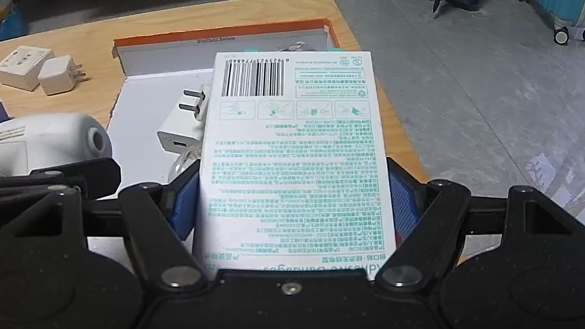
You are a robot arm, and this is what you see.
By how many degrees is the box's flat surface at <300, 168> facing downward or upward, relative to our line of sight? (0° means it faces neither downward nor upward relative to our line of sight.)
Upward by 23°.
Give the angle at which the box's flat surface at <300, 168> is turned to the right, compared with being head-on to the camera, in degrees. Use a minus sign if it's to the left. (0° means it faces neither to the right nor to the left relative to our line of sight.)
0
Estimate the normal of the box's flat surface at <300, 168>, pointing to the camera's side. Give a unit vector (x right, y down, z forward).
(-0.02, -0.41, -0.91)
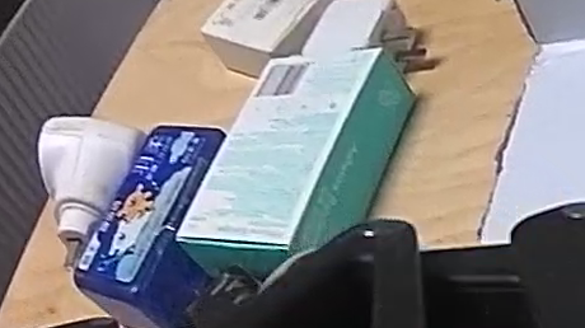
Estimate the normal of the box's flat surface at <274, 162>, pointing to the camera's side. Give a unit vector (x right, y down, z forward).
(-0.55, -0.63, -0.54)
